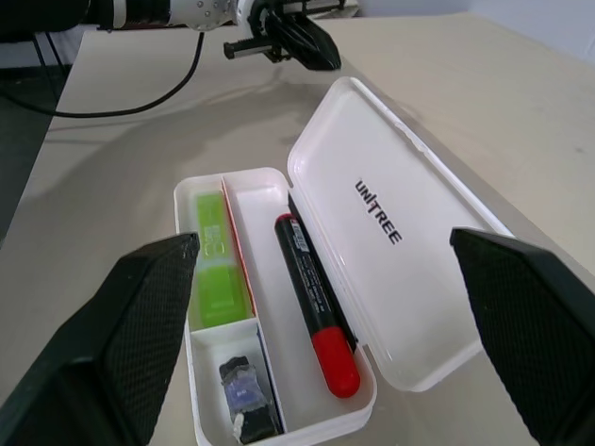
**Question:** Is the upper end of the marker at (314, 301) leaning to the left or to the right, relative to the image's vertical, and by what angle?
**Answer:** to the left by 21°

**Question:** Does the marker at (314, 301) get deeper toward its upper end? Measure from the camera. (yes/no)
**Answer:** yes

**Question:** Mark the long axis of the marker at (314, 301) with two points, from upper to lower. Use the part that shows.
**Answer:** (282, 215) and (350, 396)

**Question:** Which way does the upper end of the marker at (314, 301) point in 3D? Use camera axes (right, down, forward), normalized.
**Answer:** x=-0.28, y=-0.69, z=0.67

